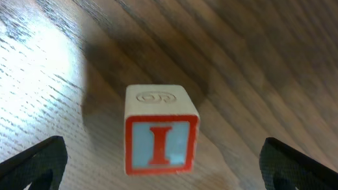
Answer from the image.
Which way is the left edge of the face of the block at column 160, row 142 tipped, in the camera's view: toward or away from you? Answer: Toward me
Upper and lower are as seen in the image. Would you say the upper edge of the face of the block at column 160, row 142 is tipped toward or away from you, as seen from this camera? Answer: Toward me
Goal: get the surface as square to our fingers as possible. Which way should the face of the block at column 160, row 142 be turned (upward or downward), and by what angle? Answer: Turn it 7° downward
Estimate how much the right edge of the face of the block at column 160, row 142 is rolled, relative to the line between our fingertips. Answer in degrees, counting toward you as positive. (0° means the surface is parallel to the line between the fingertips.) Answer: -8
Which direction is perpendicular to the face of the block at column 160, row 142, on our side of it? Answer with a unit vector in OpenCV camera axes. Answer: x=0.16, y=0.42, z=-0.89
